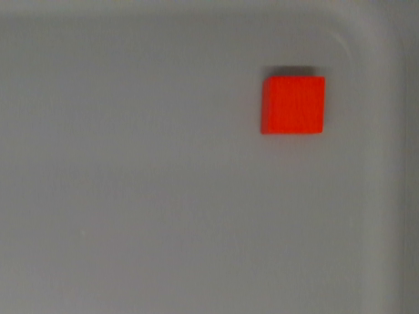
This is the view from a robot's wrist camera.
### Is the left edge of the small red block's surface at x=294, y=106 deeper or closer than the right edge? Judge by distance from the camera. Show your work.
Normal (right, down, forward): x=0.17, y=-0.03, z=-0.98
Result: Closer

